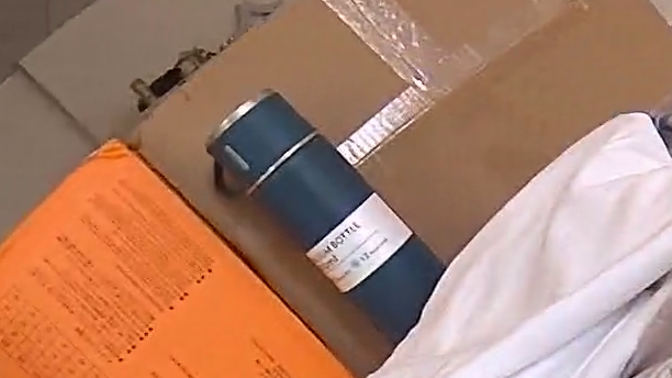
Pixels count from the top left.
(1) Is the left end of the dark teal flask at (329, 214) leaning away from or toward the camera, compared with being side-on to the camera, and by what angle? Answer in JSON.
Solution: {"direction": "away", "degrees": 1}
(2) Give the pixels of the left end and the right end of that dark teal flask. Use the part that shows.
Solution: (227, 117) and (428, 316)
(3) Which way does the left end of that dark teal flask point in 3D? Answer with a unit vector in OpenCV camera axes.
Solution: x=-0.70, y=-0.72, z=0.04
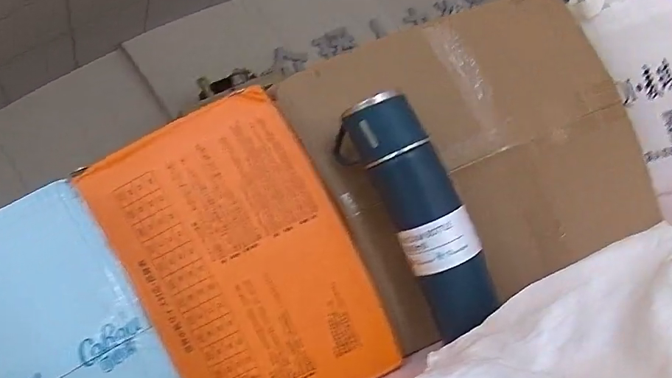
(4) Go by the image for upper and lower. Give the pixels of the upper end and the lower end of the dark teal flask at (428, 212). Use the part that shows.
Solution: (367, 98) and (475, 332)
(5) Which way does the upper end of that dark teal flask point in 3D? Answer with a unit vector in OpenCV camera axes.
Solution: x=-0.45, y=-0.89, z=-0.01
